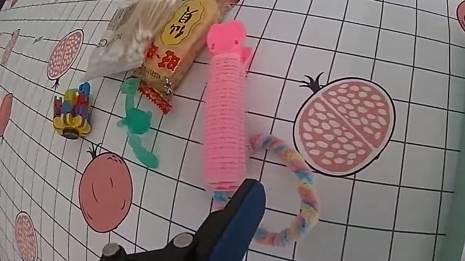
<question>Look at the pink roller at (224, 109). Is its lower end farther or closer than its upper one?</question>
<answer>closer</answer>
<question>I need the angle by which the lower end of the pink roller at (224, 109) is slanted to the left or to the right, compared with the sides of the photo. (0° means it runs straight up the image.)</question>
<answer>to the left by 1 deg</answer>
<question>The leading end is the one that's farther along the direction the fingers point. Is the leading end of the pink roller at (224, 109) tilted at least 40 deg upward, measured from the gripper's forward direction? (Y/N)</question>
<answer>Y</answer>
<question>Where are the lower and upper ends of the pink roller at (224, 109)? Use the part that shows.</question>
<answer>(226, 199) and (231, 20)</answer>
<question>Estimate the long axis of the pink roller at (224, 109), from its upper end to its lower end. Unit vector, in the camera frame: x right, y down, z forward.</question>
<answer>[0.00, 0.91, -0.41]</answer>
